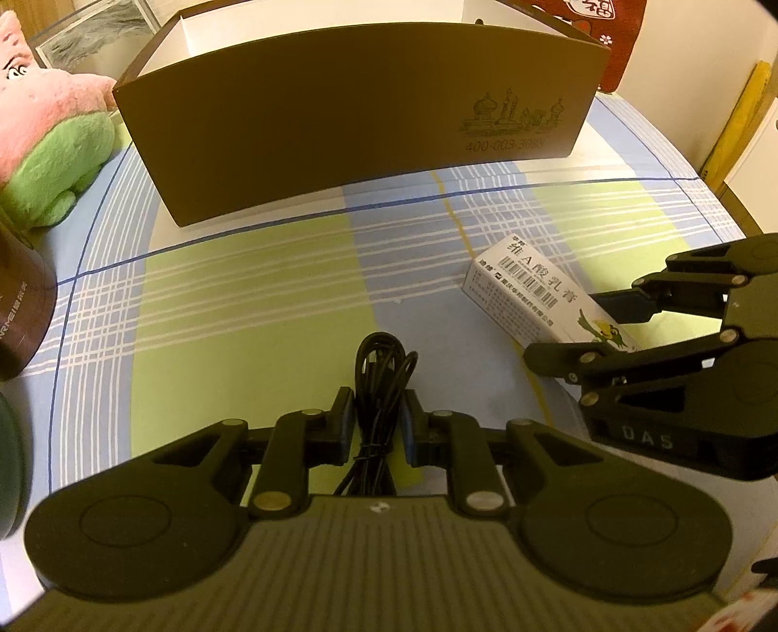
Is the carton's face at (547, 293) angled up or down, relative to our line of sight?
up
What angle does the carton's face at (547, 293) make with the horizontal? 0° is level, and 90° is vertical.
2 degrees
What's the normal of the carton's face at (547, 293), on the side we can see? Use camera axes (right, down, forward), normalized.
x=0.02, y=-0.50, z=-0.86
